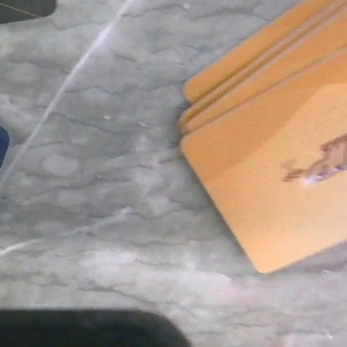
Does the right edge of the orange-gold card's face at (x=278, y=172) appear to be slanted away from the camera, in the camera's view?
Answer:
Yes.
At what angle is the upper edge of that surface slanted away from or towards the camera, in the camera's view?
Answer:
Towards by 27 deg.
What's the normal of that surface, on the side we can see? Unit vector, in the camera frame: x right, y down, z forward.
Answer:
x=0.35, y=0.41, z=-0.84
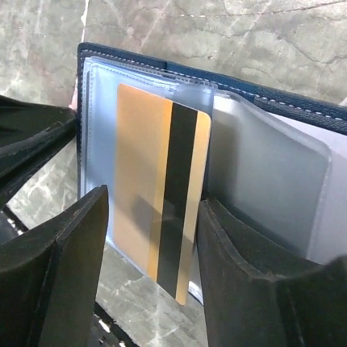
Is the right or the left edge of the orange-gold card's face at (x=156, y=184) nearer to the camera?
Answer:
Right.
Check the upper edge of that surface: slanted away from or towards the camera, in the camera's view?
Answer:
Towards.
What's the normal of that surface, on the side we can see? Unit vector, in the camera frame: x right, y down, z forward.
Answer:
x=-0.67, y=0.27, z=-0.70
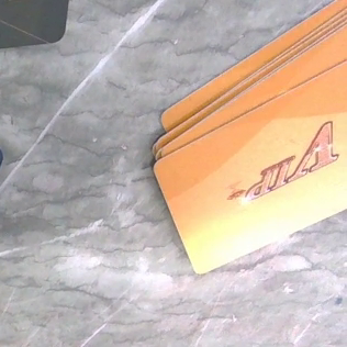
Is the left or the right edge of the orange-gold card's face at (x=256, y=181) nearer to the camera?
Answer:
Left.
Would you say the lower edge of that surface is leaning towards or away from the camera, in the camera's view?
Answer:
Away.
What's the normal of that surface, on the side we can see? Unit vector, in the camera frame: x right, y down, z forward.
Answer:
x=0.47, y=0.45, z=-0.76
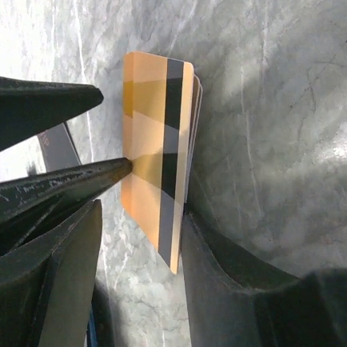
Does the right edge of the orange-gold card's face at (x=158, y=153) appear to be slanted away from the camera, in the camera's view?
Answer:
No.
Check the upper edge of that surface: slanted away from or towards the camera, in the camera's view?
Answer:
Towards.
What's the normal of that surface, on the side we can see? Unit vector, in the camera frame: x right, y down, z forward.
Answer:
x=-0.82, y=0.19, z=-0.55
